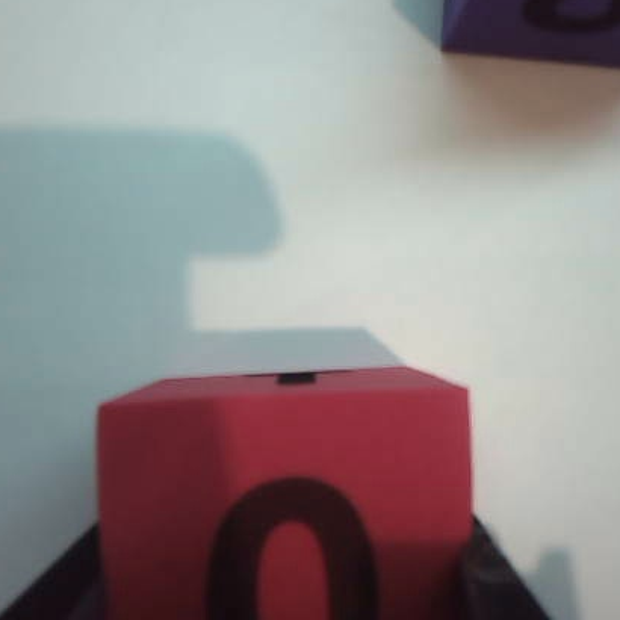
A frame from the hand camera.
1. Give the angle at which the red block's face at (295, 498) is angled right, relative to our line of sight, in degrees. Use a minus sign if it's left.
0
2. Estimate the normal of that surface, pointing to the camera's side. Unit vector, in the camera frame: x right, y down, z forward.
[0.01, 0.00, -1.00]
